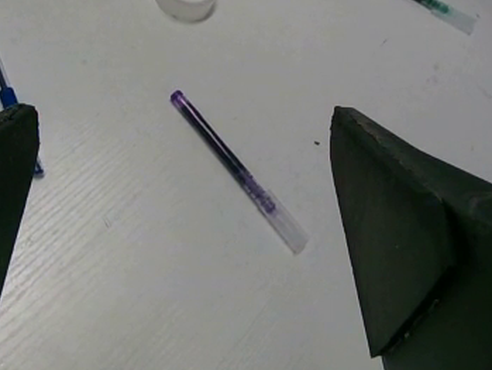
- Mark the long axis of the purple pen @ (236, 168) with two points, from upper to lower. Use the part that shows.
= (173, 93) and (304, 247)
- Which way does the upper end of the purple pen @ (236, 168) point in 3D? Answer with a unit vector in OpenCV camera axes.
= (-0.65, -0.76, 0.01)
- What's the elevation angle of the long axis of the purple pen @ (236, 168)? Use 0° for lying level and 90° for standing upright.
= 2°
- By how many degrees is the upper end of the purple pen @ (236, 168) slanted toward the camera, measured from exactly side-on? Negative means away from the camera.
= -3
